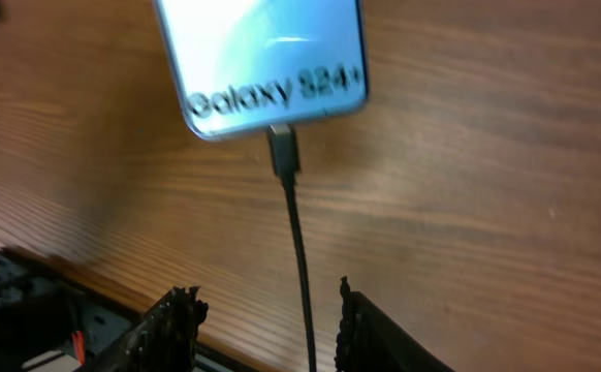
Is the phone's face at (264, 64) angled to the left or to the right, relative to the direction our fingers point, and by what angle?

1 deg left

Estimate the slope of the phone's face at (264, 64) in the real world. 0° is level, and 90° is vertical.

26 deg

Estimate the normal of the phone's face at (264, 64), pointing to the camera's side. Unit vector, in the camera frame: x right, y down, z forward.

(0.05, 0.32, -0.95)

